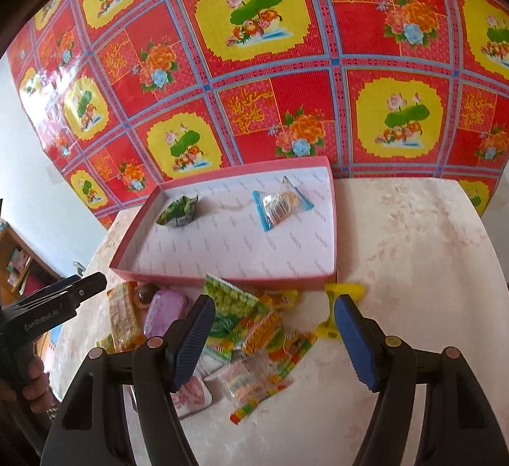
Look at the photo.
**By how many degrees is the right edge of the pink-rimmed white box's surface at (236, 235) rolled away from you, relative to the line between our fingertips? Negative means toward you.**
-13

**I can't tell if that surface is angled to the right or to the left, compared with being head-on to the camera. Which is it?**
left

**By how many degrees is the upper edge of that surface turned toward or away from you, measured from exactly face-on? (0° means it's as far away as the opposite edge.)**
41° away

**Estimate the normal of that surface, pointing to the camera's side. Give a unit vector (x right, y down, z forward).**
x=-0.30, y=-0.62, z=-0.72

